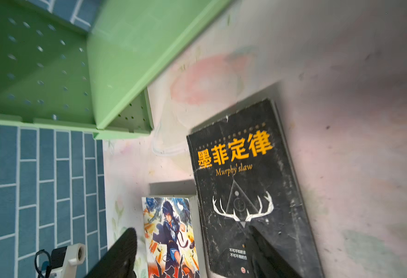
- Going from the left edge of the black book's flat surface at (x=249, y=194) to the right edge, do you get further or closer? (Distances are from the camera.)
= closer
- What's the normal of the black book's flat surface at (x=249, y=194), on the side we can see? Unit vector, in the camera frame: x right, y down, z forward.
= [-0.62, -0.02, -0.79]
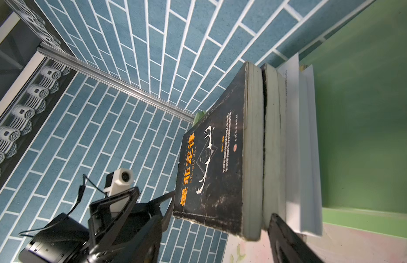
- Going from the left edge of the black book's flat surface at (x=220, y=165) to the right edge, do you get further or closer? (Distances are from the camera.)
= closer
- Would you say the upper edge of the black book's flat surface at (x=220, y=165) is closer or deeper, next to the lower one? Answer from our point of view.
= deeper
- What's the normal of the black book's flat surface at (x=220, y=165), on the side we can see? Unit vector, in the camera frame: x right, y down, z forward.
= [-0.91, -0.29, -0.30]
